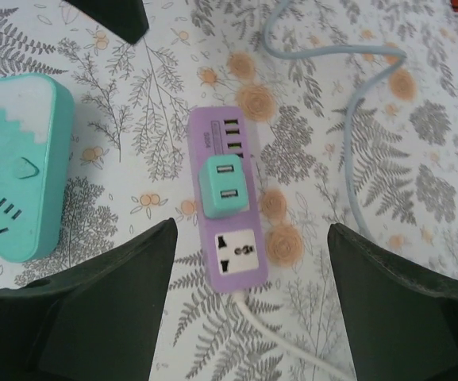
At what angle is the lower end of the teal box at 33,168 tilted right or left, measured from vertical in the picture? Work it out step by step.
Ends: lower 30,261; upper 37,73
Result: 2 deg left

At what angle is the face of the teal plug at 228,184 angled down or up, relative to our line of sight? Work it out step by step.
Normal (right, down, forward): [0.23, -0.21, -0.95]
Result: 13 deg up

